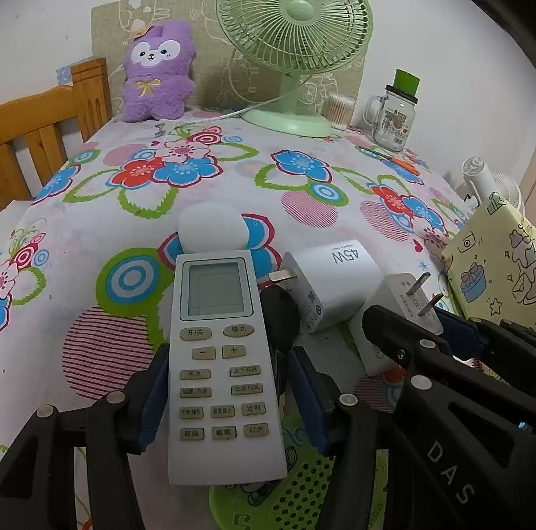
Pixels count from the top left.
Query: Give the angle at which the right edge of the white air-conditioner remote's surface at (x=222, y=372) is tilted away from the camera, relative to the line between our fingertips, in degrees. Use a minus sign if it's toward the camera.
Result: -2
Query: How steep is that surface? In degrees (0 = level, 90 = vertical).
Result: 7 deg
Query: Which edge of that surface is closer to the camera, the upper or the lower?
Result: Lower
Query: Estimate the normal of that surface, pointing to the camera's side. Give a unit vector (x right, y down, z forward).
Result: x=0.08, y=-0.72, z=-0.69
